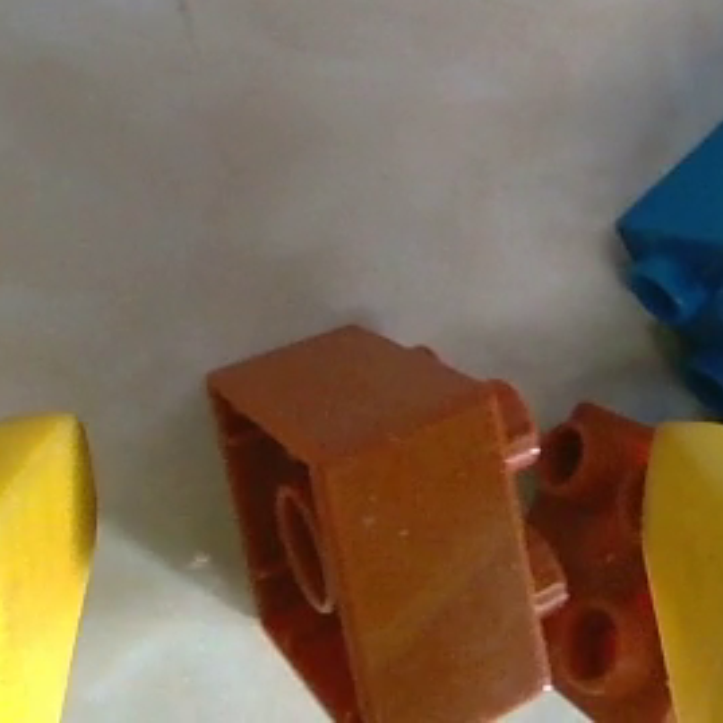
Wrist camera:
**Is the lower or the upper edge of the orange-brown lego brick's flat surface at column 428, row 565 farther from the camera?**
lower

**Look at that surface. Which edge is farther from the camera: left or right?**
right

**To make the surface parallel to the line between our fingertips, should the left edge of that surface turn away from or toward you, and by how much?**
turn it away from me by 23 deg

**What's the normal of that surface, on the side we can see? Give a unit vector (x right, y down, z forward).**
x=0.39, y=0.16, z=-0.91

